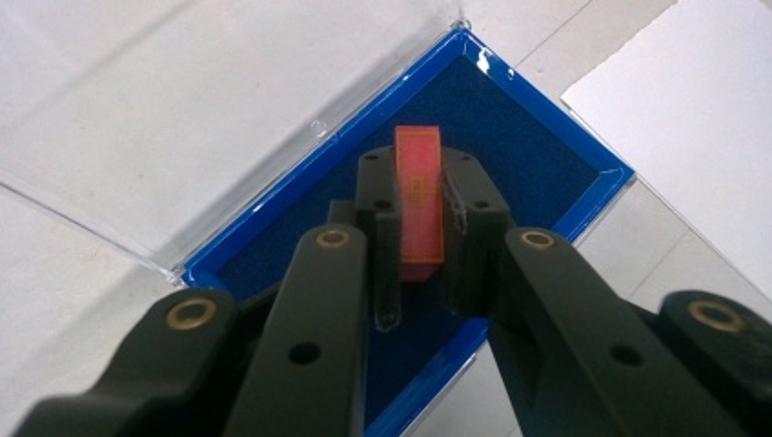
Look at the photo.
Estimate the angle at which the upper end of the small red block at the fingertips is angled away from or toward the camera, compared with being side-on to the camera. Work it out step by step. Ends: upper (x=415, y=125); lower (x=427, y=280)
Axis, lower to upper (right, down, forward): (-0.06, -0.98, 0.20)
Result: Away by 14°
